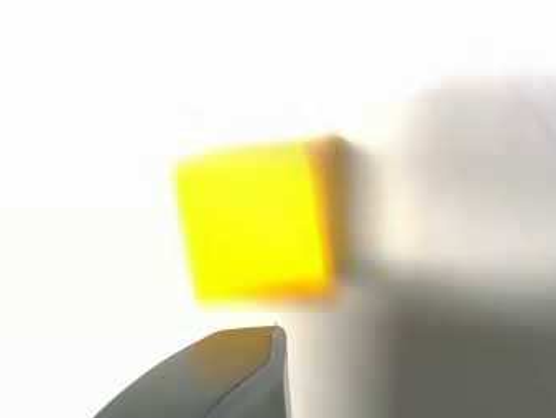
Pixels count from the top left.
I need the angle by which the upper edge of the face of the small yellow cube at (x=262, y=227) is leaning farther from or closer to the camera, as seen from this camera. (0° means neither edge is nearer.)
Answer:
Closer by 15 degrees
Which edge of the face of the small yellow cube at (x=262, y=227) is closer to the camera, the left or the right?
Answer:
Right
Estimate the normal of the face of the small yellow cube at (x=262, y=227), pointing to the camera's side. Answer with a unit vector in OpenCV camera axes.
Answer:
[-0.21, 0.22, -0.95]
